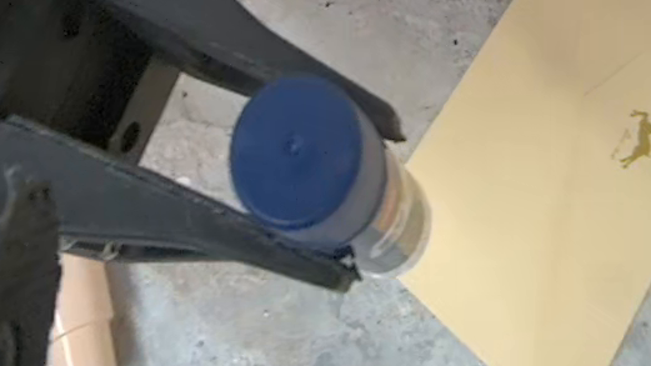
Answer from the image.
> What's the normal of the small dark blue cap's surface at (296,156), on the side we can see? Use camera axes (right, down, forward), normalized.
(-0.20, 0.03, -0.98)
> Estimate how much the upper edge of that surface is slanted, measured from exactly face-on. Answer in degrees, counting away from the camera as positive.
0
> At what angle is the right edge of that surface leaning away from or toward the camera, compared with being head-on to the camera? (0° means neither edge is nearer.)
13 degrees toward
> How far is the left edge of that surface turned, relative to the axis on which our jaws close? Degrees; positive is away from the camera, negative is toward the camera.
9
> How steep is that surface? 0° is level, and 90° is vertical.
12 degrees
